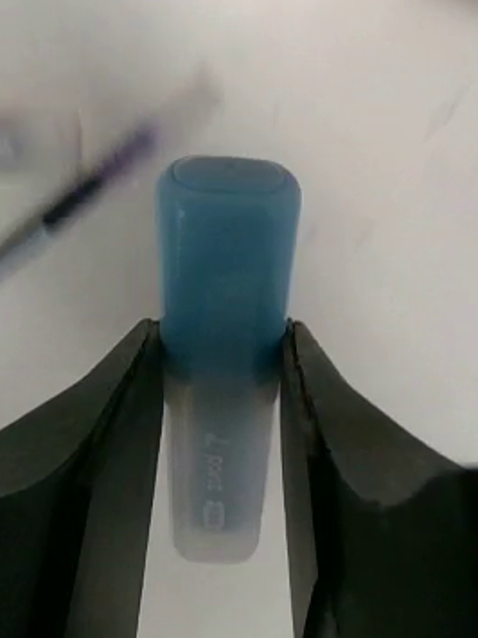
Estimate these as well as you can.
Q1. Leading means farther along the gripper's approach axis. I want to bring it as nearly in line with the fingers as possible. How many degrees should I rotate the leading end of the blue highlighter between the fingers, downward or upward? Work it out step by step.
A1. Ends: upper (231,158); lower (213,561)
Axis, lower to upper (right, down, forward): [0.05, -0.80, -0.59]
Fingers: [0.02, -0.83, 0.56]
Result: Turn it 70 deg down

